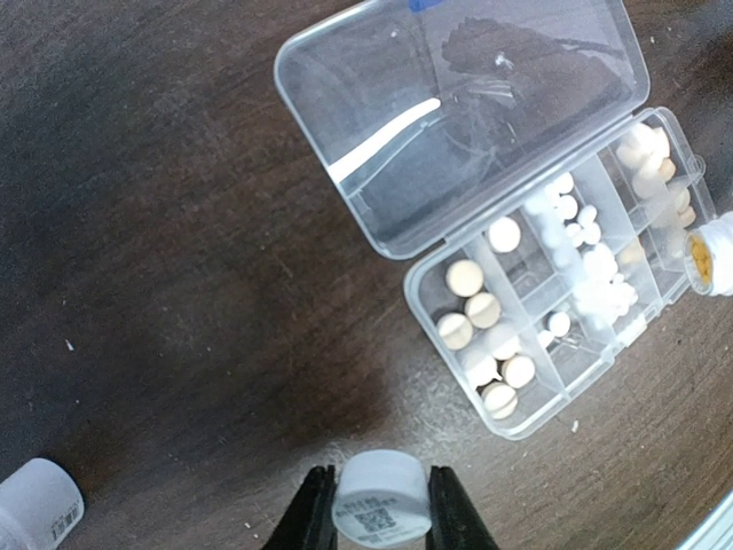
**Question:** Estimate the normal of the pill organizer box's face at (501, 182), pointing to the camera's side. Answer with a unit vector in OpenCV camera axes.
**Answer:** x=0.07, y=0.03, z=-1.00

